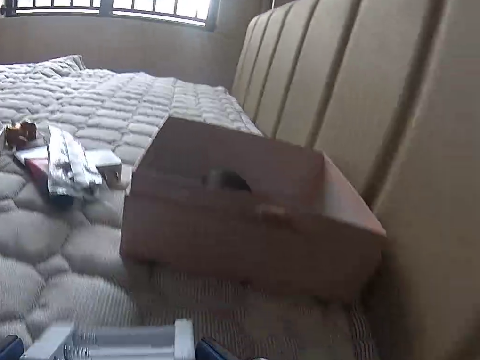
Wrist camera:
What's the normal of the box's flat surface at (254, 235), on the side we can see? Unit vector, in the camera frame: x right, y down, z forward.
(0.06, 0.35, -0.93)
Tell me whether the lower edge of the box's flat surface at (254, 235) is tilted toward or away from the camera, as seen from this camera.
Away.
